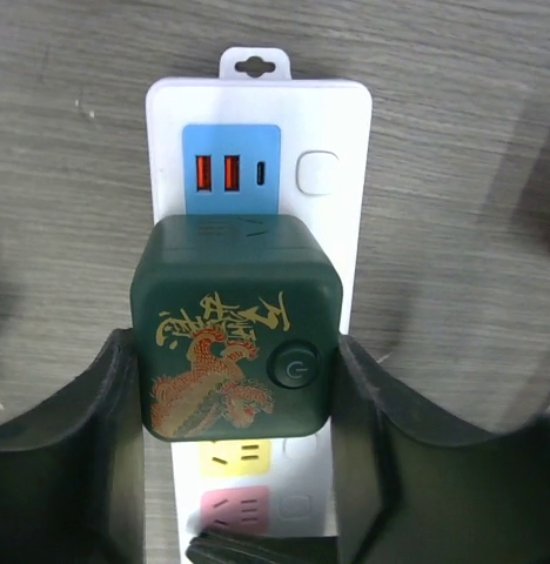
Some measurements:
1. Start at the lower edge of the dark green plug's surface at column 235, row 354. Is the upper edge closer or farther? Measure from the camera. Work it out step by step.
Normal (right, down, forward): x=0.11, y=0.37, z=-0.92
Result: closer
